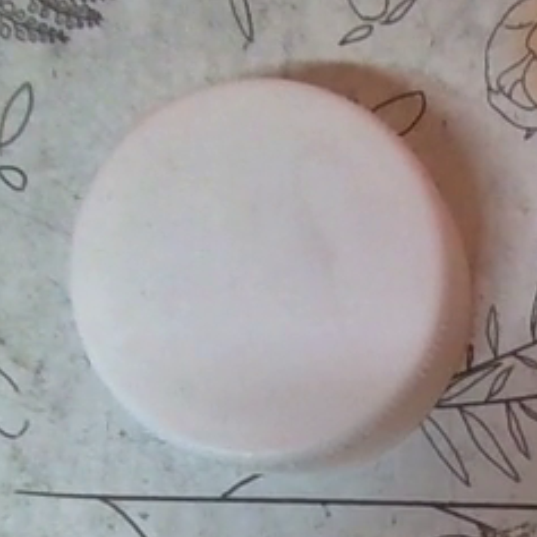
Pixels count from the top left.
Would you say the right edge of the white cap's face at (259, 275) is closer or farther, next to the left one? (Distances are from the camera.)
closer

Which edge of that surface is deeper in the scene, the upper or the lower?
the upper edge

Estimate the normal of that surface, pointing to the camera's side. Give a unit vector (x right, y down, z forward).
(-0.33, -0.26, -0.91)

